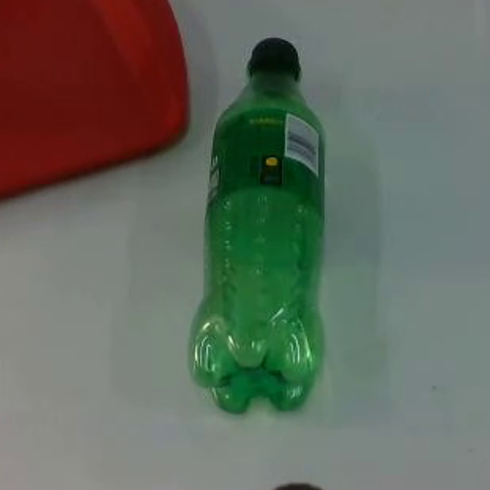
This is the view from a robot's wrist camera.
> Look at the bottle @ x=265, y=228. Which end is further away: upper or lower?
upper
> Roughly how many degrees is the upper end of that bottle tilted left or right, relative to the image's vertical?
3 degrees right
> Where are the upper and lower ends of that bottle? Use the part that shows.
x=276, y=38 and x=254, y=413
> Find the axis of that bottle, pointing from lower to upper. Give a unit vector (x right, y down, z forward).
(0.06, -0.80, 0.59)
